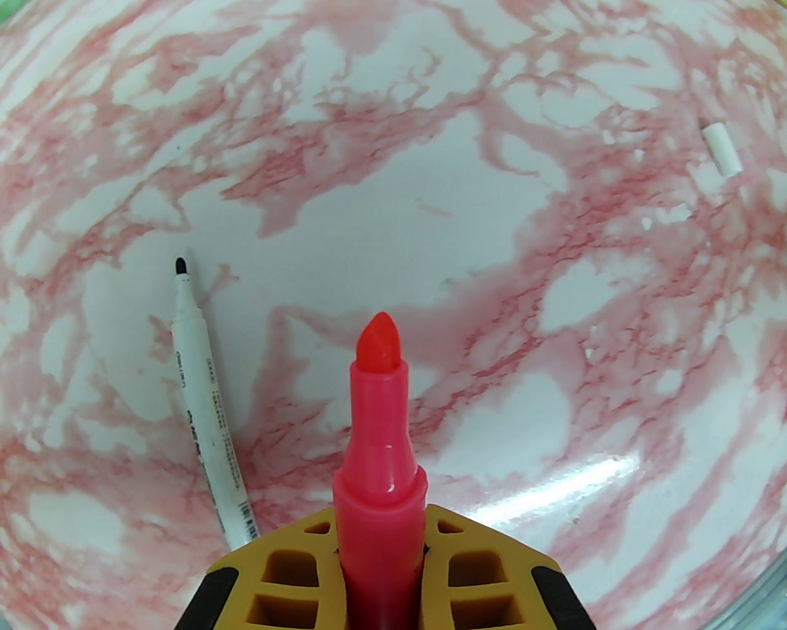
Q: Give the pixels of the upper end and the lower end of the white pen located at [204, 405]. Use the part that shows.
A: [178, 258] and [247, 546]
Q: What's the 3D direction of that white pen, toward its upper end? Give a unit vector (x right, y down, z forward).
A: [-0.23, -0.97, 0.08]
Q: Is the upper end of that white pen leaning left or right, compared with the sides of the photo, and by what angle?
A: 13° left
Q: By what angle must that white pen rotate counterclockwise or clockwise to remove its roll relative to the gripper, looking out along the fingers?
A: turn it 16° clockwise
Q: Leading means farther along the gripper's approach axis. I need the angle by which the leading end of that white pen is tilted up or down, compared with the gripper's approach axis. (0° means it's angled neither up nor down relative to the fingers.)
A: 57° up
